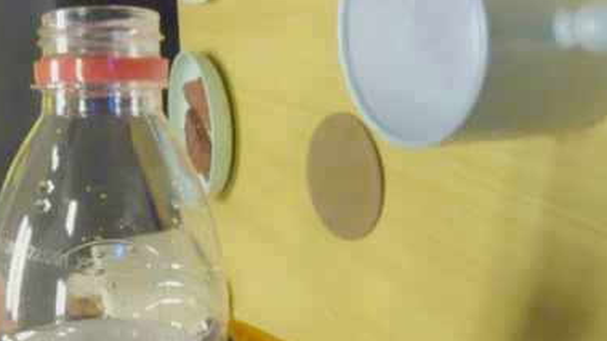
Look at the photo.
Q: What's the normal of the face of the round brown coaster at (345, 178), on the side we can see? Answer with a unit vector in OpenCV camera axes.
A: (-0.93, 0.09, -0.37)
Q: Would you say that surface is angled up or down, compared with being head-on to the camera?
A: down
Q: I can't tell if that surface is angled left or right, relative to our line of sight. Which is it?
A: left
